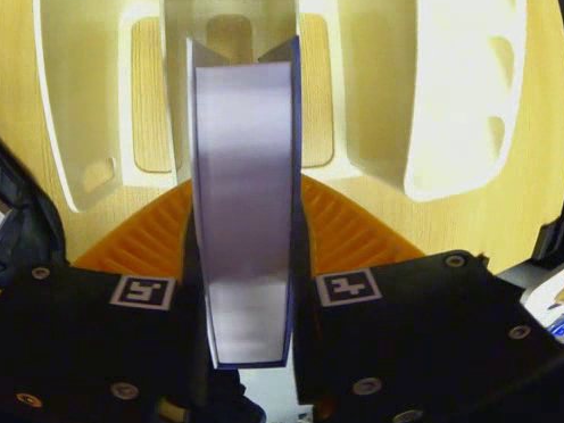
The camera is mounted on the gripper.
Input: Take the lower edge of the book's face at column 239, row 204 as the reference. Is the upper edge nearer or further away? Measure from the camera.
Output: nearer
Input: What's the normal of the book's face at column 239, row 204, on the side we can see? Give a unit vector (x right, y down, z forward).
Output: [0.13, 0.30, -0.94]
